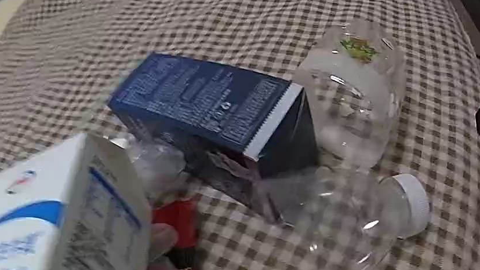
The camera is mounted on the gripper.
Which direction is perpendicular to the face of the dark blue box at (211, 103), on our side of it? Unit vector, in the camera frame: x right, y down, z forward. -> [-0.26, -0.65, -0.71]
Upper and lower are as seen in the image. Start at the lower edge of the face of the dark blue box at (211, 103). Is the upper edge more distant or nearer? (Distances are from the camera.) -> more distant
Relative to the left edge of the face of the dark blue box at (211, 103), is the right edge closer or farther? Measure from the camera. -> closer
